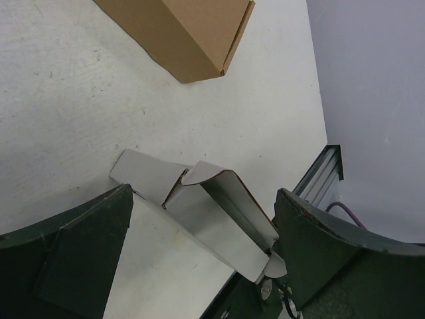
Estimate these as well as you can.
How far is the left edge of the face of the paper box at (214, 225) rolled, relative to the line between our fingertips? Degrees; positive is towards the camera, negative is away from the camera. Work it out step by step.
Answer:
Normal (right, down, forward): x=0.57, y=0.26, z=-0.78
Line between the fingertips: x=1.00, y=0.01, z=-0.01
Result: 35
